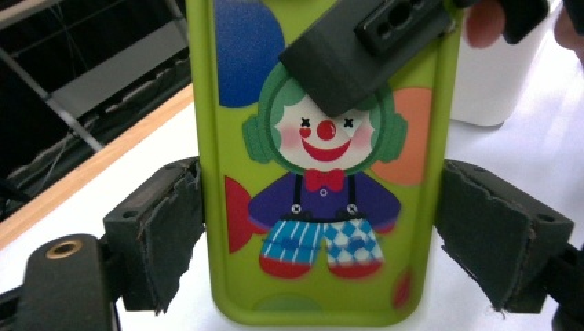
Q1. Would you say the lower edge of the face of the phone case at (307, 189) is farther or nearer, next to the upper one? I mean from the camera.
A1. farther

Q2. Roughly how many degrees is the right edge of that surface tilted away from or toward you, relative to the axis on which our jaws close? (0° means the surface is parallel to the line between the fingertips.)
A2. 3 degrees toward

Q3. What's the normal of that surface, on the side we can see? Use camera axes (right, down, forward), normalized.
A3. [-0.05, 0.28, -0.96]

